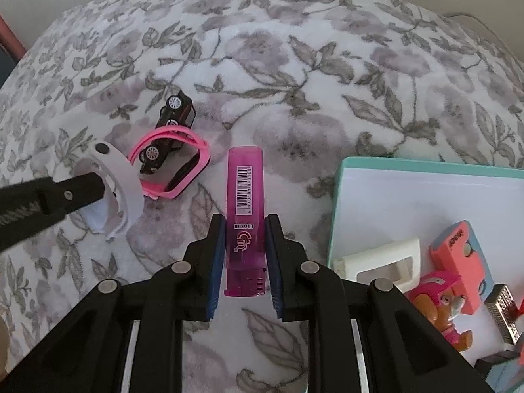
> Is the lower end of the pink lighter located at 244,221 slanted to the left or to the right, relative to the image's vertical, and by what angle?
1 degree to the right
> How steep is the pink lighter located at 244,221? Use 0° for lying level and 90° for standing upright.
3 degrees
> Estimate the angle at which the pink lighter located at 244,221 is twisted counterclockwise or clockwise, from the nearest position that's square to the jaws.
1 degree counterclockwise
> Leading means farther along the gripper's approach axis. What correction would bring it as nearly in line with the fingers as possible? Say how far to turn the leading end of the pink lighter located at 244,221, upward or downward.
turn it 54 degrees downward
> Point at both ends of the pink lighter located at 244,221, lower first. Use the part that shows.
245,296 and 243,146
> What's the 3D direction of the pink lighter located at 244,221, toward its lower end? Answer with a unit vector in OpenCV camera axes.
x=0.04, y=0.98, z=-0.21
